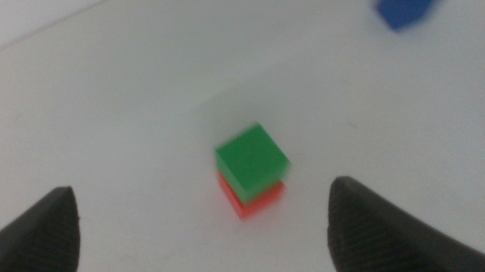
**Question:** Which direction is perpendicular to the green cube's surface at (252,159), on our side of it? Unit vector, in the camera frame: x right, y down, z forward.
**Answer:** [0.07, -0.31, -0.95]

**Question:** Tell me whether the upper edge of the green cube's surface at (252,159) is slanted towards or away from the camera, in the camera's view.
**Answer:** Away.

